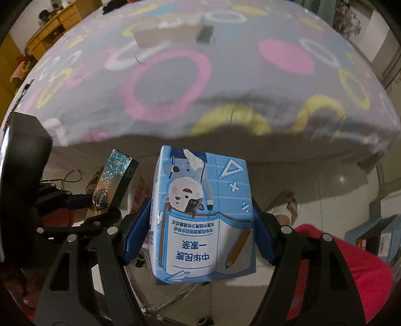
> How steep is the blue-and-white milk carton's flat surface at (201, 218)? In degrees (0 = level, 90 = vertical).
19 degrees
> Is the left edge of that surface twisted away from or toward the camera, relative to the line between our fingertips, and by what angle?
toward by 16 degrees
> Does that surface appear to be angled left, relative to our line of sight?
no
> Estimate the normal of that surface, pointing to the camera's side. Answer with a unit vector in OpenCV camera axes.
(0.28, -0.39, -0.88)
